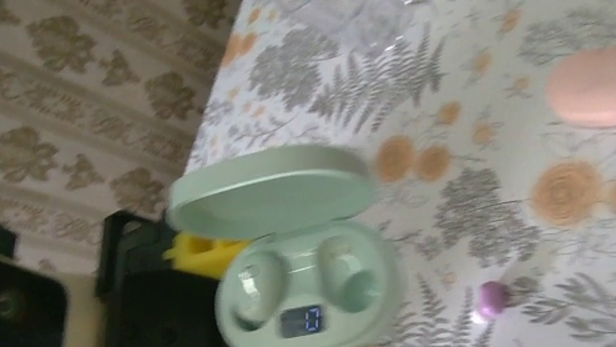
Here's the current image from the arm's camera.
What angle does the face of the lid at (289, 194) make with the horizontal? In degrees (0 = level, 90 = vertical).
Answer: 89°
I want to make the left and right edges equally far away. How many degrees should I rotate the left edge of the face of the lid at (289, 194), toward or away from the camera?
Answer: turn it 3° away from the camera
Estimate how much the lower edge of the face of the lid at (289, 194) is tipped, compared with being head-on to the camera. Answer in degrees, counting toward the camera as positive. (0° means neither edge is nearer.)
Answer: -62
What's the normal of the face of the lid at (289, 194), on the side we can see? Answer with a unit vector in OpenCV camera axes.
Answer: [0.04, 0.87, -0.50]
